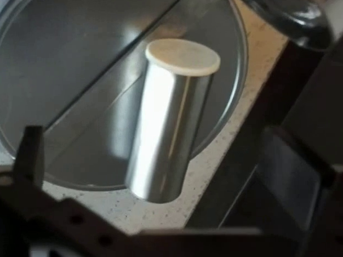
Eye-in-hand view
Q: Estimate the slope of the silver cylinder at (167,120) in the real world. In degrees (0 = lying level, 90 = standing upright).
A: 1°
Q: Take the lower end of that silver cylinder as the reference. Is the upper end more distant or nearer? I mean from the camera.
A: nearer
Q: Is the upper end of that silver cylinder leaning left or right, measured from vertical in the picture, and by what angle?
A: 13° right
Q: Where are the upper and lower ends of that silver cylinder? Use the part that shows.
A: (185,40) and (148,201)
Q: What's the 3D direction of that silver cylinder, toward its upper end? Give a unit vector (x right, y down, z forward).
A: (0.20, -0.84, -0.51)
